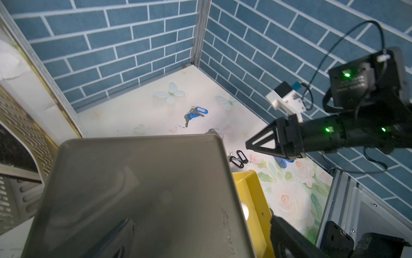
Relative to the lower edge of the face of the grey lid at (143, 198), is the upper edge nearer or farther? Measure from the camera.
Farther.
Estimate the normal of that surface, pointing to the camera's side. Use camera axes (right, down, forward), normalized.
(0.23, -0.58, -0.78)
